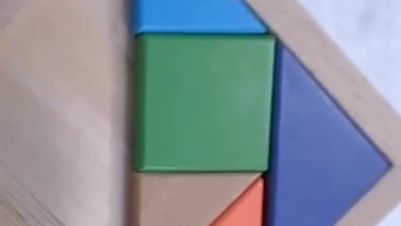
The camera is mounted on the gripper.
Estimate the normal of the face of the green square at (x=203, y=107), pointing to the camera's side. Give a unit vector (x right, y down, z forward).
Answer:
(0.31, -0.05, -0.95)
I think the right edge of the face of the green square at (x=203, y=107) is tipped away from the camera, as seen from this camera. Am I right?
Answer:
Yes
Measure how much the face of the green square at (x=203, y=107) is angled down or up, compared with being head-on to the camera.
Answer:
Up by 4 degrees
